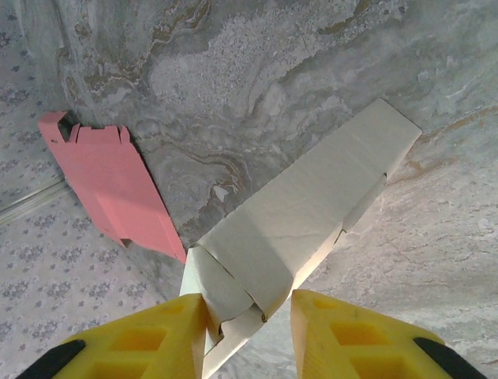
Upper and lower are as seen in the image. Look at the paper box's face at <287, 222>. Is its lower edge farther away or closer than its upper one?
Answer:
Closer.
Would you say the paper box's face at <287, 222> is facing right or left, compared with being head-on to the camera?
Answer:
Right.
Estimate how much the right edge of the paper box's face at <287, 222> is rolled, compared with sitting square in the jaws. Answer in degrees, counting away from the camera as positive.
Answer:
11
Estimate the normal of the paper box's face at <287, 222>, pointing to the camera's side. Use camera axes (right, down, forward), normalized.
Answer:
[0.18, -0.59, -0.78]
